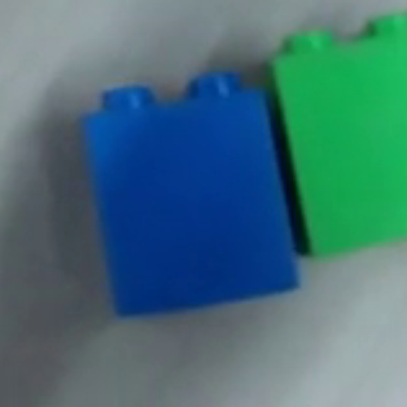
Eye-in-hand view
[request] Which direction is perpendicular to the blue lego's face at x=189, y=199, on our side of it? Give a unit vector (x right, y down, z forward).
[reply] [0.02, 0.00, -1.00]
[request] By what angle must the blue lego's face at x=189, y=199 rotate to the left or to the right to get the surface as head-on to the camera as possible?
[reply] 0 degrees
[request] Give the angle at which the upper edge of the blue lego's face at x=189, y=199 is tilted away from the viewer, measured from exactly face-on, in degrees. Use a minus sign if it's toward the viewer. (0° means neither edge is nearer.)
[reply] 0
